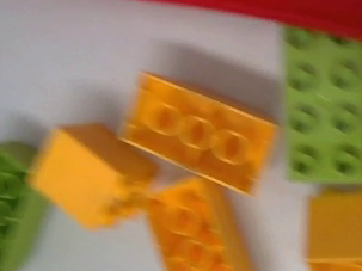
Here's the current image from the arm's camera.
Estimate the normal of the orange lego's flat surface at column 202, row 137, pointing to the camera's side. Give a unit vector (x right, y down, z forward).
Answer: (-0.47, 0.06, -0.88)
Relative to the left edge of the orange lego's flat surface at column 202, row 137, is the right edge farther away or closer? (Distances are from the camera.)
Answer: closer
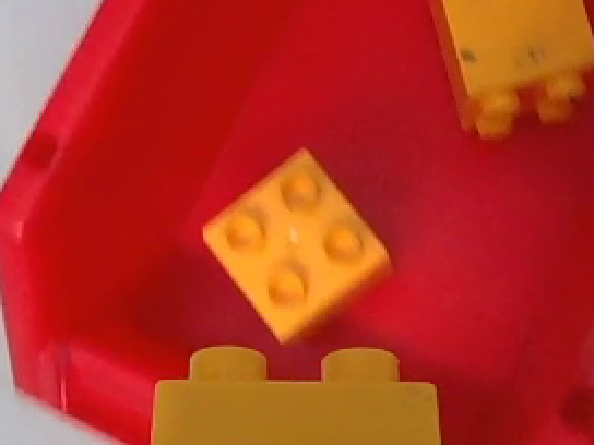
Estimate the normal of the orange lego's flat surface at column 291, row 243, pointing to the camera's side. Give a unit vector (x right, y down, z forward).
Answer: (-0.11, -0.10, -0.99)
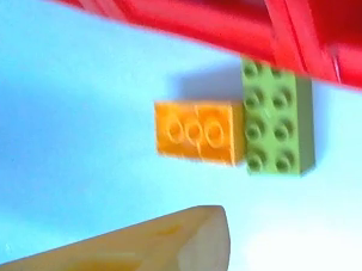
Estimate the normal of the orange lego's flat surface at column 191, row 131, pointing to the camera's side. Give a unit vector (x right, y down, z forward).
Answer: (-0.74, 0.20, -0.64)
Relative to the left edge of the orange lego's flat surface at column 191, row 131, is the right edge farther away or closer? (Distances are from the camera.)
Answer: closer
